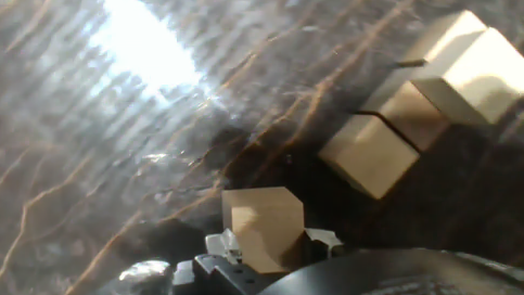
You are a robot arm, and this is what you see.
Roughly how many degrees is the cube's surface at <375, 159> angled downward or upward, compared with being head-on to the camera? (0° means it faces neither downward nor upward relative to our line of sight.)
Downward by 6 degrees

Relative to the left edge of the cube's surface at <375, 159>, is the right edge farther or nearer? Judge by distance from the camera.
Farther

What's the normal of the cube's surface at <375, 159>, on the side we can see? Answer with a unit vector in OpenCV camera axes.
(0.13, 0.07, -0.99)

